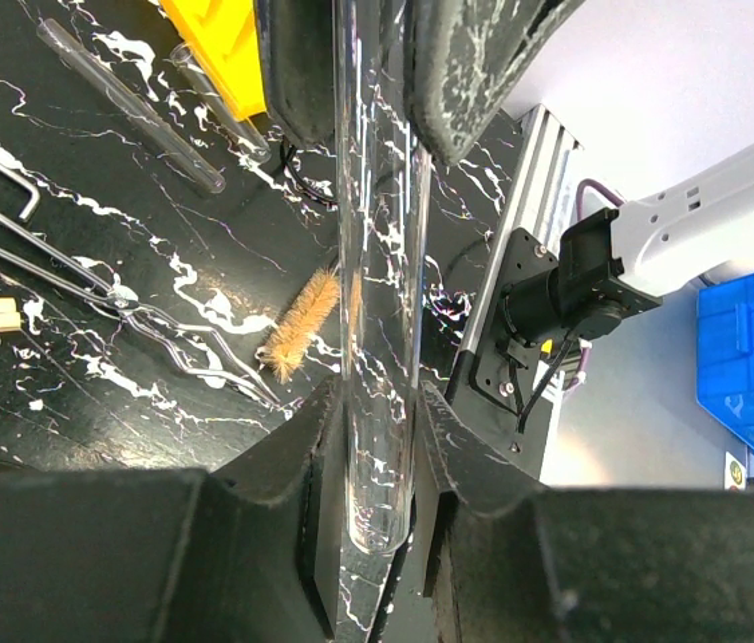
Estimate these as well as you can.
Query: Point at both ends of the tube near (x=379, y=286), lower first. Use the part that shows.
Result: (x=384, y=552) and (x=375, y=0)
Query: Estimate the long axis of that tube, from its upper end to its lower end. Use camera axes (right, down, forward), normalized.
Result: [0.02, 0.88, 0.48]
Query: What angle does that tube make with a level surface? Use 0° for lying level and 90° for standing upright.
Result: 38°
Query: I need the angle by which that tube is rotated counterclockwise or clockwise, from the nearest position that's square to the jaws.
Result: 1° counterclockwise
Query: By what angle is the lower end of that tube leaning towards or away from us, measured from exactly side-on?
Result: 33° away from us
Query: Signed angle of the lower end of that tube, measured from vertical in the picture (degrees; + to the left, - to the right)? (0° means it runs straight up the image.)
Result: -1
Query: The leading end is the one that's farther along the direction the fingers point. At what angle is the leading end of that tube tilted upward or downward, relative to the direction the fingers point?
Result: 70° upward
